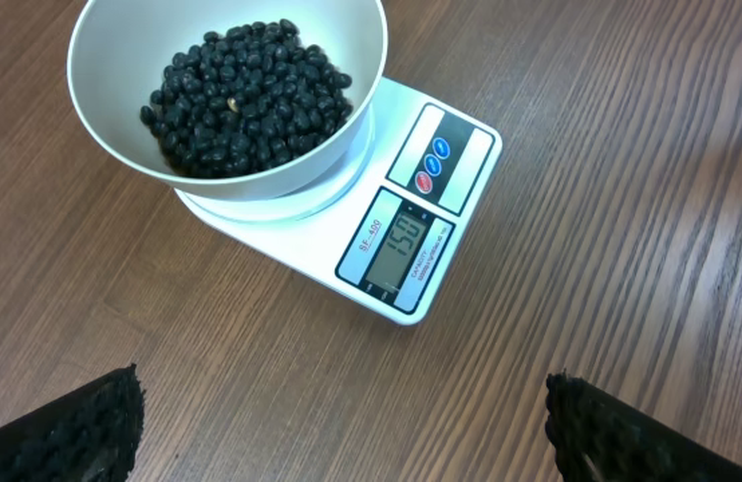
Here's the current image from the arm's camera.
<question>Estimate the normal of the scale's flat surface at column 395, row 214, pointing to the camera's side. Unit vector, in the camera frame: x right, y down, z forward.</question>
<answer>x=0.11, y=-0.25, z=-0.96</answer>
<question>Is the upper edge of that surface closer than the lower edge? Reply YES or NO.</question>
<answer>NO</answer>
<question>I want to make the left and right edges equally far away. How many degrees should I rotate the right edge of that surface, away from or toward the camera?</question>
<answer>turn it 10° toward the camera</answer>
